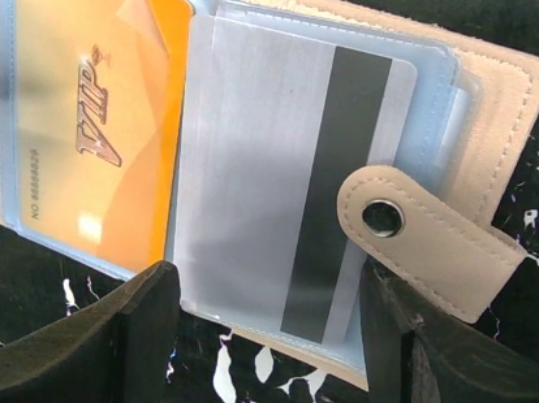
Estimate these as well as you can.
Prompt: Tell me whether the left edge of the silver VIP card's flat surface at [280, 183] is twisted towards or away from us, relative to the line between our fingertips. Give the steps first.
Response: Normal (right, down, forward): (-0.38, 0.39, -0.84)
Line between the fingertips: (1.00, -0.01, -0.03)
Result: away from us

